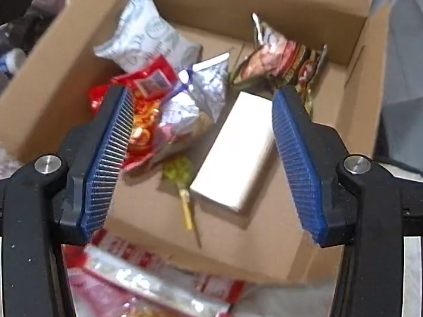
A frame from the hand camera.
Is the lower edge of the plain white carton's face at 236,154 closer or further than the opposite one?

Closer

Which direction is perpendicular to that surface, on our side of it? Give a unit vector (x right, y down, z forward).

x=-0.06, y=-0.24, z=-0.97

